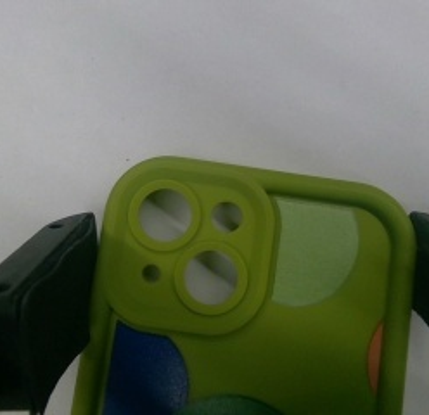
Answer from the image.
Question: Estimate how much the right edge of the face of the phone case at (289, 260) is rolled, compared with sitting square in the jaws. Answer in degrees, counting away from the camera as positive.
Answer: 0

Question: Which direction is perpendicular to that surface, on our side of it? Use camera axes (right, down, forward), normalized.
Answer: [0.00, -0.11, -0.99]

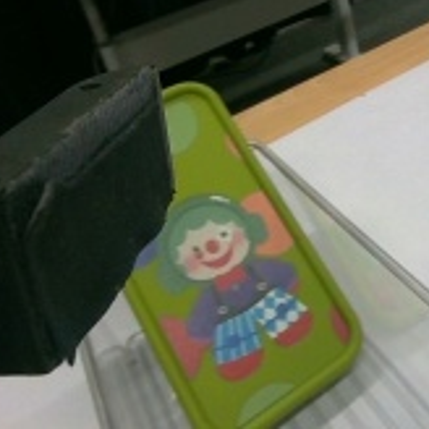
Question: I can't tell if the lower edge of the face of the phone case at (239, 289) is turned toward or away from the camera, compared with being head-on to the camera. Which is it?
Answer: toward

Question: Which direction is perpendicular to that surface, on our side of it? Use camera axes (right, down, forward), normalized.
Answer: [-0.03, -0.32, -0.95]

